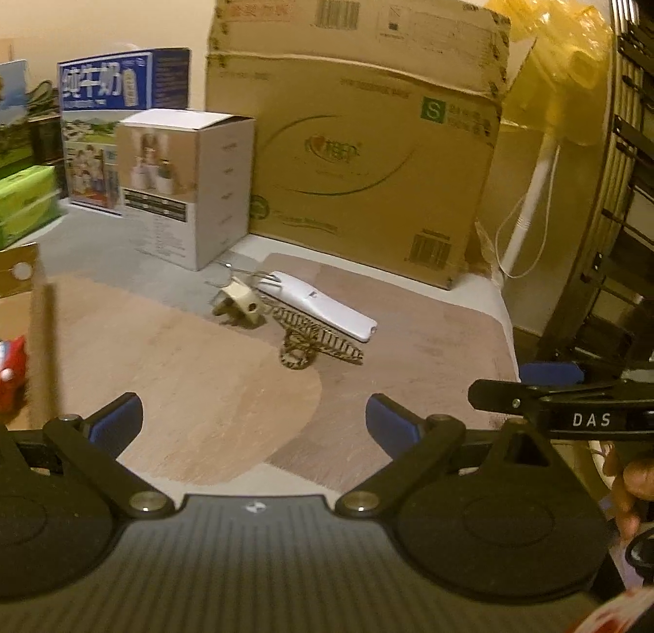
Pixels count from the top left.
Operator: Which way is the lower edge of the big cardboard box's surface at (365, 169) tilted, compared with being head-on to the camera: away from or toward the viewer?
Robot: Away.
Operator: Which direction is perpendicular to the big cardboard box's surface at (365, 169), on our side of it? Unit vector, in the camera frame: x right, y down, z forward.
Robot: [-0.25, 0.56, -0.79]
